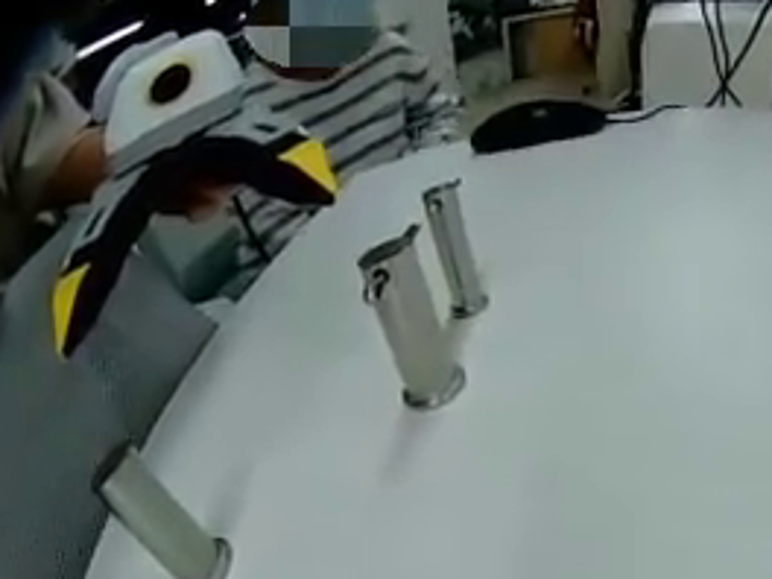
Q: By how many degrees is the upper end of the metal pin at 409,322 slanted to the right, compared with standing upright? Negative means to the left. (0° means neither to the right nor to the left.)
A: 0
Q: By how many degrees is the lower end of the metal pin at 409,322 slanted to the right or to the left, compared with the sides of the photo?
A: to the right by 20 degrees
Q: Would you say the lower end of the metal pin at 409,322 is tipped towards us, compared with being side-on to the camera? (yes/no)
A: no
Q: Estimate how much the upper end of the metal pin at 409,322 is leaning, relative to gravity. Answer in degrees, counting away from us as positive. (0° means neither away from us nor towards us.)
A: -2
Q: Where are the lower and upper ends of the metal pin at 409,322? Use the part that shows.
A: 442,405 and 380,239
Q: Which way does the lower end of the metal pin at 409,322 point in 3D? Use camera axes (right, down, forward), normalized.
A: (0.36, 0.83, 0.43)
